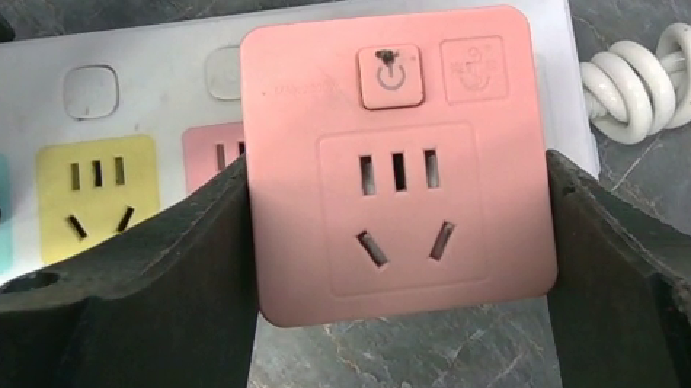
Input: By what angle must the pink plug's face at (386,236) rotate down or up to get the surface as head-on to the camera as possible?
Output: turn it up by 5°
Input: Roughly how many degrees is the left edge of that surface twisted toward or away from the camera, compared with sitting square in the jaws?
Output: toward the camera by 4°
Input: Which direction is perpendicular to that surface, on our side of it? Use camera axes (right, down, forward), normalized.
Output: x=-0.03, y=0.02, z=-1.00
